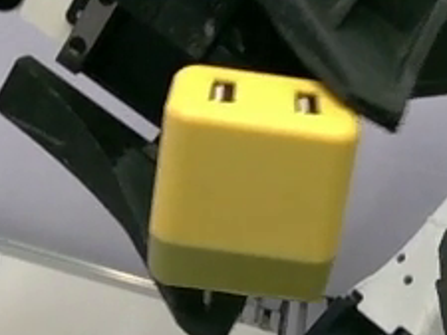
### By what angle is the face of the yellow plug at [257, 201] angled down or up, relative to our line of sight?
25 degrees down.

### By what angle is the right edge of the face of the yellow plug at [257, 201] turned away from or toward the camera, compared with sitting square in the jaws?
1 degree away.

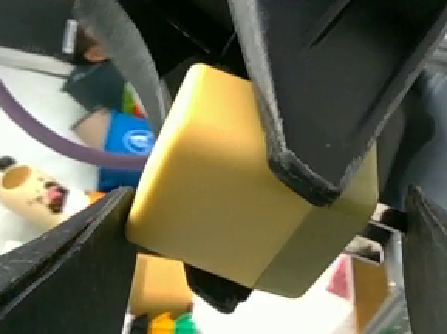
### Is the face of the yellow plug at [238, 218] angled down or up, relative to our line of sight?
Down.

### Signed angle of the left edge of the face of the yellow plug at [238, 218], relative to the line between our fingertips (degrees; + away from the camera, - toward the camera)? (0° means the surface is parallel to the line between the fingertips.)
3

